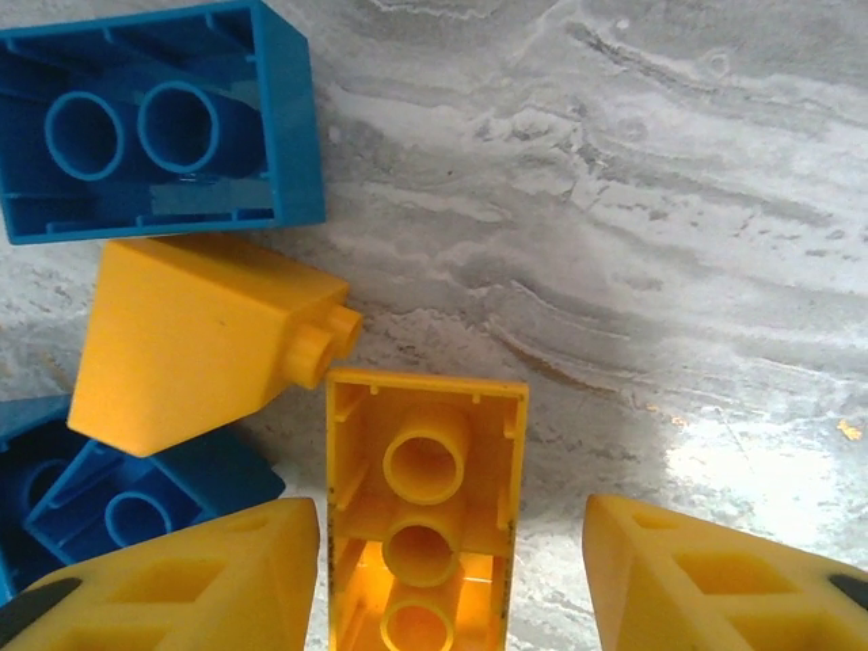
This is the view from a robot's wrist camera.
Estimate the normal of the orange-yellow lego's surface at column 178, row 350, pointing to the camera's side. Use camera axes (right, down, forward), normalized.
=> x=-0.13, y=0.21, z=-0.97
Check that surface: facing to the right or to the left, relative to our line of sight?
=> To the left
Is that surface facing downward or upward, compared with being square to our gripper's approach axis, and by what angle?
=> 13 degrees upward
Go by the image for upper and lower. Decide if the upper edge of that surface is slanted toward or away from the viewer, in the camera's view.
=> Toward the viewer
